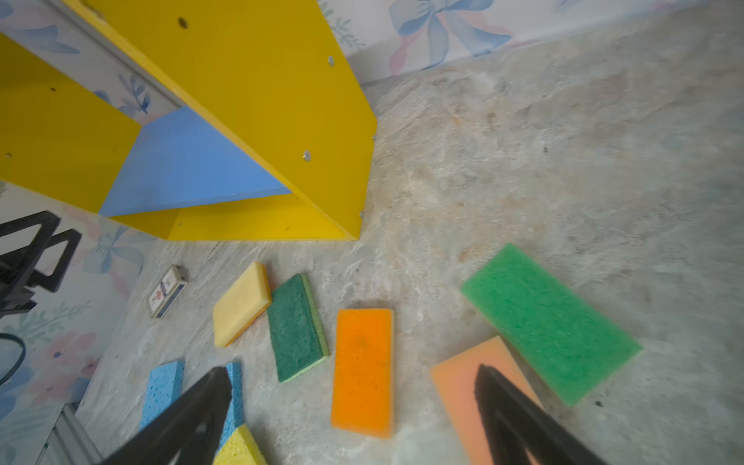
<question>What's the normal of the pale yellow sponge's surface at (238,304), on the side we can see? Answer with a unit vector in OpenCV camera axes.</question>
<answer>[-0.51, -0.29, -0.81]</answer>
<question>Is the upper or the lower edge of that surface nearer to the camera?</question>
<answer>lower</answer>
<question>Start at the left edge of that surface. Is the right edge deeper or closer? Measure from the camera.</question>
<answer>closer</answer>
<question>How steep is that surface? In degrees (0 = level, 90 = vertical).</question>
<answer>8°</answer>
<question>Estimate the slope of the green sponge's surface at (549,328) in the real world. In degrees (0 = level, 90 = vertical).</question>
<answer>2°</answer>
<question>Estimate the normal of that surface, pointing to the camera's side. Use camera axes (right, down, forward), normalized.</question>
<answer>[-0.39, -0.35, -0.86]</answer>
